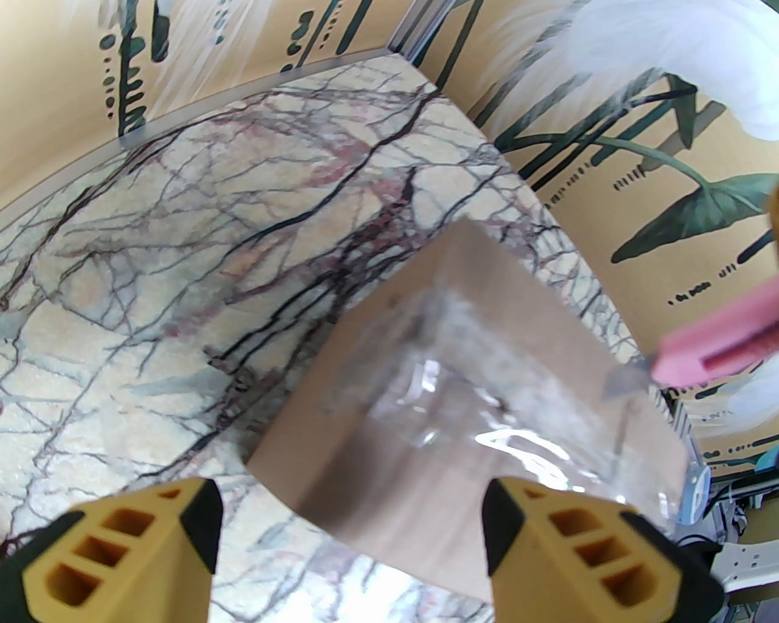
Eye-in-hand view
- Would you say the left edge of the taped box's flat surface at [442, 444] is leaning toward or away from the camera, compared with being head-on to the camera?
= toward the camera
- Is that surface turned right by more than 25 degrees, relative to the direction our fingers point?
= no
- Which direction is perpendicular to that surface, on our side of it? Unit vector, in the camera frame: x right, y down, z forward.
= [0.35, -0.21, -0.91]
